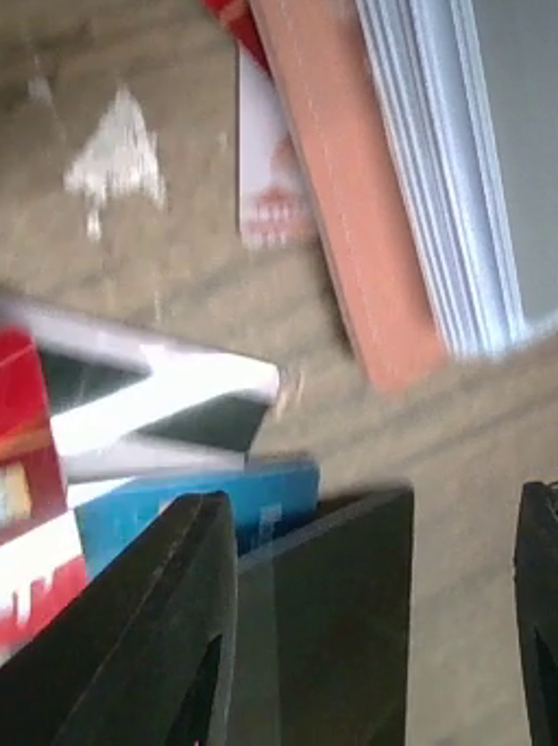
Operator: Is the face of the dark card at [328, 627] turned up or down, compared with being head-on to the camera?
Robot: Down.
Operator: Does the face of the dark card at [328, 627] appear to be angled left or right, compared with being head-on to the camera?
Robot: Right.
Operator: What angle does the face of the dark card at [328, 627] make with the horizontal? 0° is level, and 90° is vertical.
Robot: 5 deg.
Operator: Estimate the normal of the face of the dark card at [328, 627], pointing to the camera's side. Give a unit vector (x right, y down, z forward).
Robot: [0.42, 0.45, -0.79]
